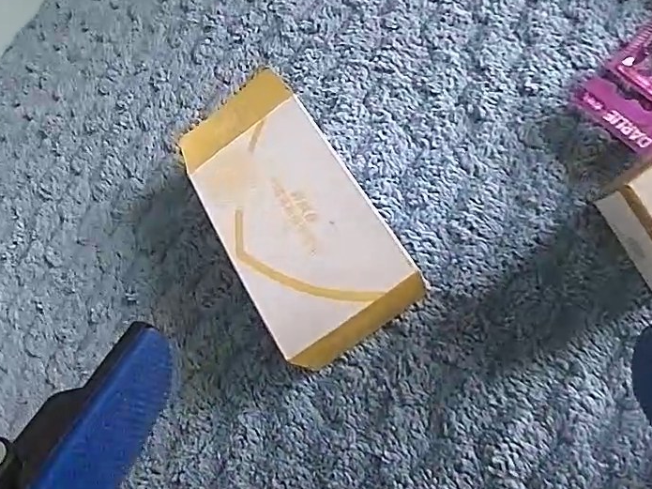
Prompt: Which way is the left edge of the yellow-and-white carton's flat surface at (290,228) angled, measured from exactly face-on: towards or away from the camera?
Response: Away.

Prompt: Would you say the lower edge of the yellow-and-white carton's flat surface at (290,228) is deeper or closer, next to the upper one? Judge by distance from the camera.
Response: Closer.

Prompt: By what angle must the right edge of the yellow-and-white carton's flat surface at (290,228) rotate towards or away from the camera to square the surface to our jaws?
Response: Turn it 14 deg away from the camera.

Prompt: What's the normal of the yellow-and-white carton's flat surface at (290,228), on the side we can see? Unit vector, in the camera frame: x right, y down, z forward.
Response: (-0.34, -0.27, -0.90)

